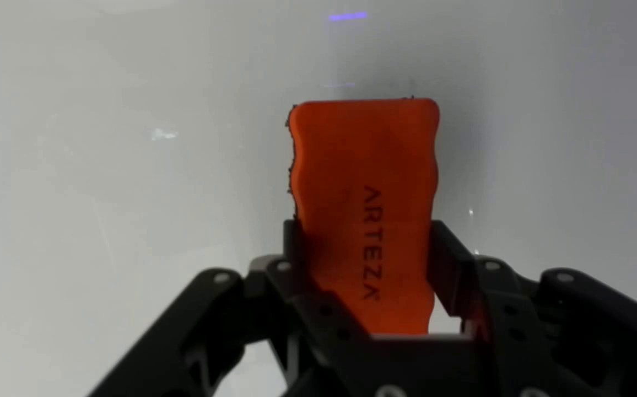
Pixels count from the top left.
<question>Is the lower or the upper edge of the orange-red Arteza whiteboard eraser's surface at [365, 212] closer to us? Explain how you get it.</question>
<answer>Normal (right, down, forward): x=0.09, y=0.19, z=-0.98
Result: upper</answer>
